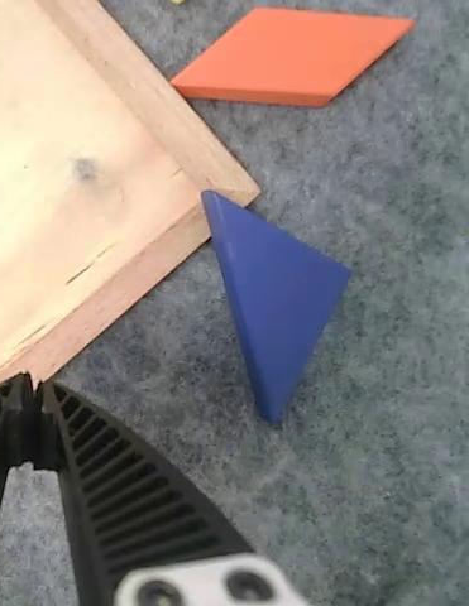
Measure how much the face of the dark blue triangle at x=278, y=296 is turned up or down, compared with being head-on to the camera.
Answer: up by 3°
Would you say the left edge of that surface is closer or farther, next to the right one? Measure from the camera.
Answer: closer
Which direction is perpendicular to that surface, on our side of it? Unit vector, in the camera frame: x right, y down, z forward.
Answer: [0.30, -0.04, -0.95]
